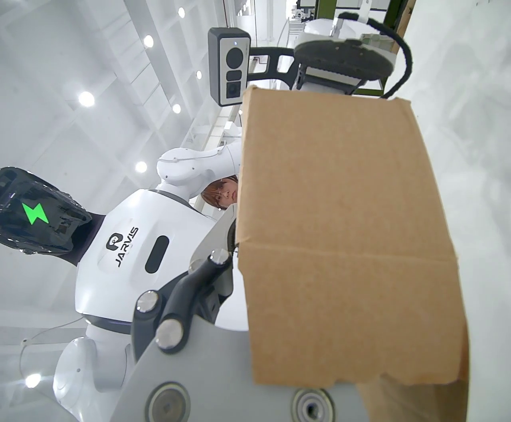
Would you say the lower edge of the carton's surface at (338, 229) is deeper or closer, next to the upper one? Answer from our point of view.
closer
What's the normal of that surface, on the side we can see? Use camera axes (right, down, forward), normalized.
[0.03, -0.38, -0.93]
